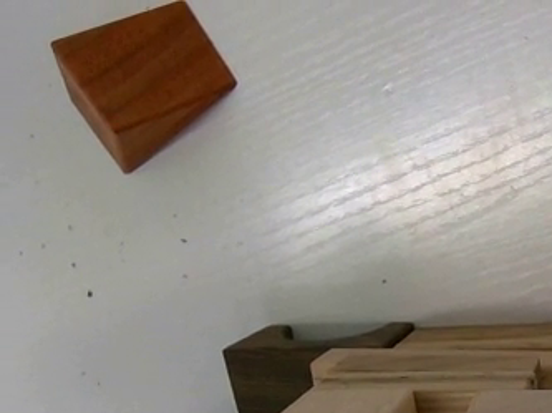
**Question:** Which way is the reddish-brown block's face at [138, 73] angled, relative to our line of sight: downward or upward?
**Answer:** up

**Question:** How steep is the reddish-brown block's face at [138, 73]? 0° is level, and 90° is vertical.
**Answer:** 45°

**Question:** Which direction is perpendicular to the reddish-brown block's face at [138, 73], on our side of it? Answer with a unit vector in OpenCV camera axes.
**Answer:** (0.14, -0.24, -0.96)

